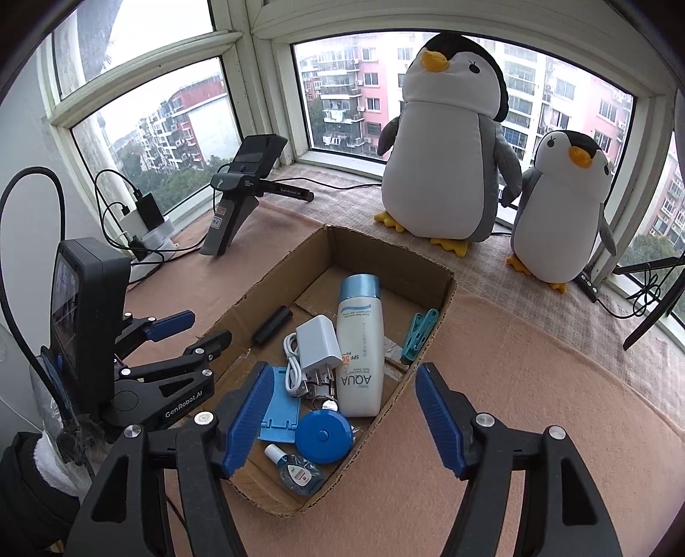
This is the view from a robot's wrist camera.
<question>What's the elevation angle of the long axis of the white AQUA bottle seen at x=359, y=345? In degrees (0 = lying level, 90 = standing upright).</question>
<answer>9°.</answer>
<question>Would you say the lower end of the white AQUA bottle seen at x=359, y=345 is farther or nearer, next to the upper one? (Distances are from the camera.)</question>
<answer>Nearer.</answer>
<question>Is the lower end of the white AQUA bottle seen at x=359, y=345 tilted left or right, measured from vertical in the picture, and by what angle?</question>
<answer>0°.</answer>
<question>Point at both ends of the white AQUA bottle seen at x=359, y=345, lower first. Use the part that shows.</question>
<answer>x=359, y=417 and x=359, y=274</answer>
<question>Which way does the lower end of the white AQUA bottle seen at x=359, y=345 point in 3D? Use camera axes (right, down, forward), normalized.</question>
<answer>[-0.03, 0.84, -0.54]</answer>
